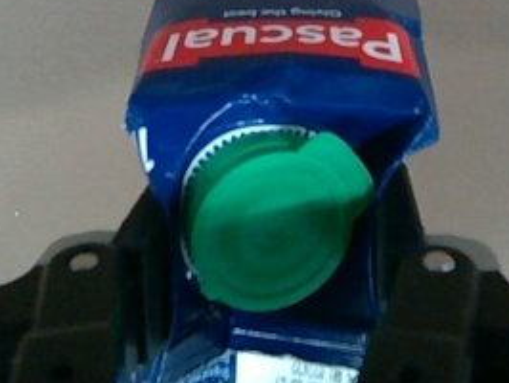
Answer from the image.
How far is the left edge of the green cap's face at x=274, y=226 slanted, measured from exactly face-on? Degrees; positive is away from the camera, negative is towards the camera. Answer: -5
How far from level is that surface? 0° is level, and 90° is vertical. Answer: 9 degrees.
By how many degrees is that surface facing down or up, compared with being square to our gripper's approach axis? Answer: 0 degrees.
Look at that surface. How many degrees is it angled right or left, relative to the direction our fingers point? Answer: Right by 8 degrees.
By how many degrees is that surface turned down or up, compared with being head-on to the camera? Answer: Down by 26 degrees.
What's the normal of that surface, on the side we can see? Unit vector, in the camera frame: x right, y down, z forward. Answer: x=0.05, y=0.39, z=-0.92
